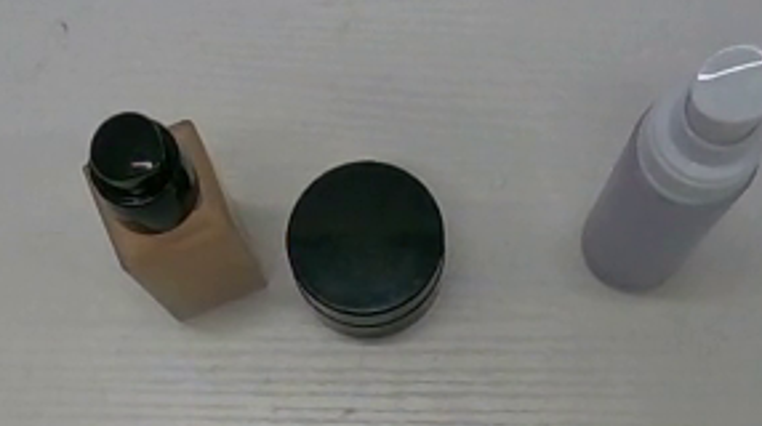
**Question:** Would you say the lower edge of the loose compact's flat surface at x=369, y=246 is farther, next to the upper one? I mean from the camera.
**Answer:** no

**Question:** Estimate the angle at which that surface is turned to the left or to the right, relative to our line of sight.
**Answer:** 1° left

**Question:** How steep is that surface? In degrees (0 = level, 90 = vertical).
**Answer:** 1°

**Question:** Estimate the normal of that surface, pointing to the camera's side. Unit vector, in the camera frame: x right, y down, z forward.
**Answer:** [-0.01, -0.31, -0.95]

